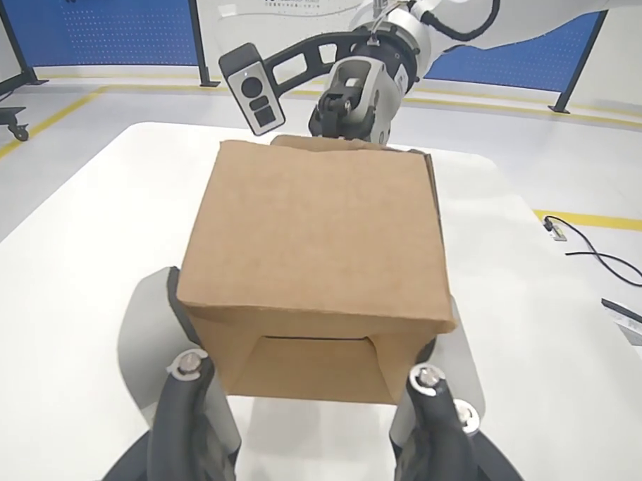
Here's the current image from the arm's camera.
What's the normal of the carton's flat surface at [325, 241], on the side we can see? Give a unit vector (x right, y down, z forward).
x=0.02, y=-0.70, z=-0.71
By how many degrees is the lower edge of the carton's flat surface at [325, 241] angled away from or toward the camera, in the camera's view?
toward by 45°
